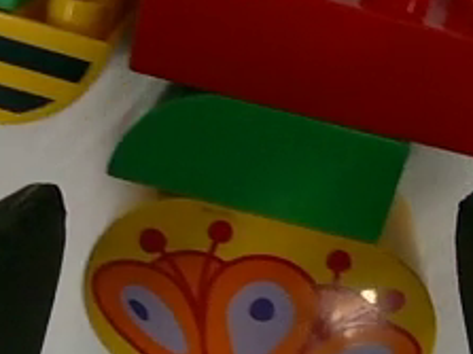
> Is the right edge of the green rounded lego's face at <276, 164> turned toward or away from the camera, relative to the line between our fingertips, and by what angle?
Toward the camera by 3 degrees
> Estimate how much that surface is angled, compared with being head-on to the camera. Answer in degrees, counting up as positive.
-22
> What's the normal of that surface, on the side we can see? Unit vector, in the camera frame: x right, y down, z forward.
x=-0.11, y=0.39, z=-0.92
